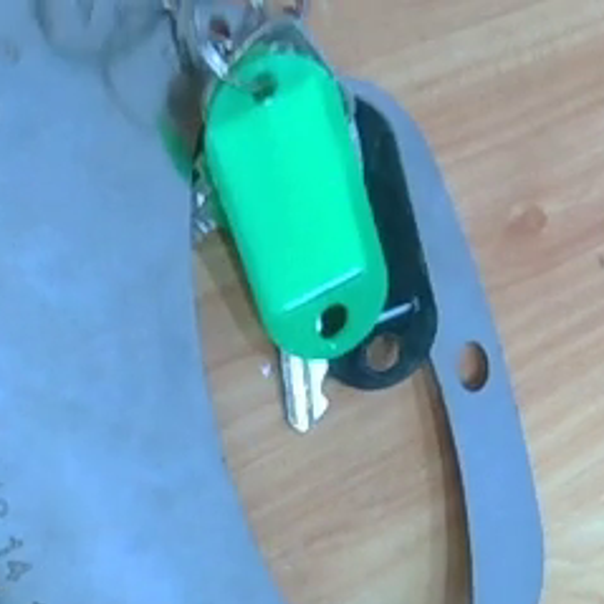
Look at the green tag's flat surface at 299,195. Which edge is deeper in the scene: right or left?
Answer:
The right edge.
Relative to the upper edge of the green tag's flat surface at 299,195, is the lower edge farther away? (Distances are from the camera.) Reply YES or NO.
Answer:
YES
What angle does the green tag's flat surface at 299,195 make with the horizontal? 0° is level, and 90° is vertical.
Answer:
18 degrees.
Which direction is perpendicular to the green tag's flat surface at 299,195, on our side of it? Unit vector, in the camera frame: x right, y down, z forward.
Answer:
x=0.40, y=0.24, z=-0.89
